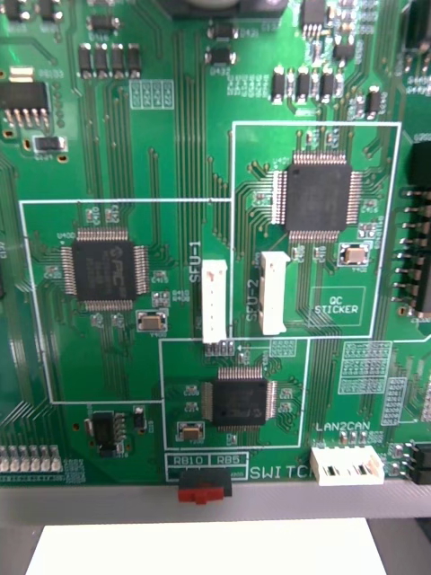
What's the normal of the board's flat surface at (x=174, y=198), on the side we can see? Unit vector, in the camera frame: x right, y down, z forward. (0.04, 0.30, -0.95)
